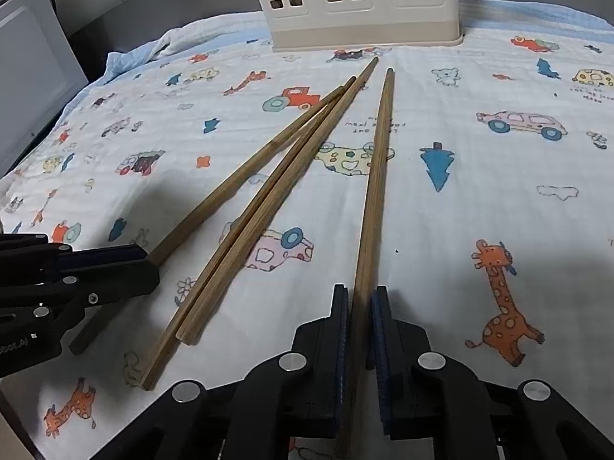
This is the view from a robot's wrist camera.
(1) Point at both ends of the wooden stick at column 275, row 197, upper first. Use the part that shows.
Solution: column 378, row 59 and column 184, row 342
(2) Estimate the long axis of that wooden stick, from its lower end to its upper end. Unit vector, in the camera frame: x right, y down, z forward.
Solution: x=0.45, y=-0.77, z=0.45
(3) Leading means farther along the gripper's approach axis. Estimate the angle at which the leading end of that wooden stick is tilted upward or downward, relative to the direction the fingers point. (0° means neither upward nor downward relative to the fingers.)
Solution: upward by 39°
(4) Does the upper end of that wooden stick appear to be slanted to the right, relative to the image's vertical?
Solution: yes
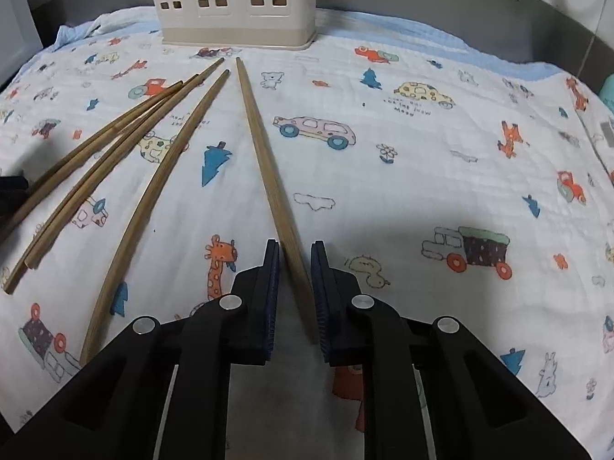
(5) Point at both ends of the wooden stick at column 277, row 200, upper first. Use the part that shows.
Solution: column 238, row 57 and column 319, row 342
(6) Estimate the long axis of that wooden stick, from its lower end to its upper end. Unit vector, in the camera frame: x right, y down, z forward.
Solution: x=-0.28, y=-0.85, z=0.44
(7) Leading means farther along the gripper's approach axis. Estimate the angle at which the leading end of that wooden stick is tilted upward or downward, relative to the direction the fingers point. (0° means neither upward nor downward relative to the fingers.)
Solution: upward by 36°
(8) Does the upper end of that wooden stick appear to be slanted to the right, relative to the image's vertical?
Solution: no
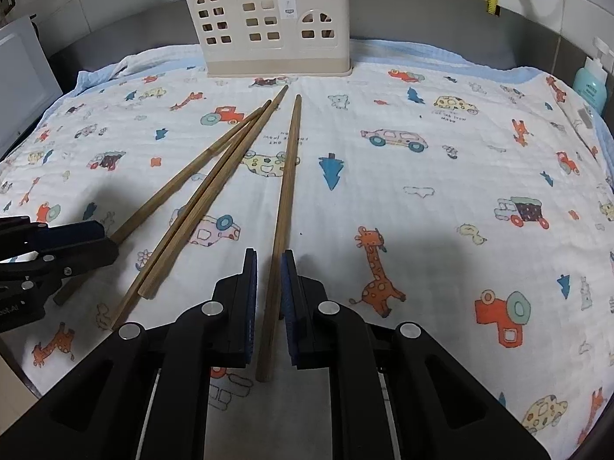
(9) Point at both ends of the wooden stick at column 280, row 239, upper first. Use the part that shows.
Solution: column 297, row 94 and column 259, row 381
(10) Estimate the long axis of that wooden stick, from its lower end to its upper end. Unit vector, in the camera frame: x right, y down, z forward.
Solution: x=0.05, y=-0.84, z=0.54
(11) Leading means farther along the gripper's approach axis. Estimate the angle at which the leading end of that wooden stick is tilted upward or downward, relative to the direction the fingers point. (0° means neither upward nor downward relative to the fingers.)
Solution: upward by 35°
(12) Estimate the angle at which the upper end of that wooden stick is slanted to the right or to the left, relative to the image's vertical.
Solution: to the right by 8°
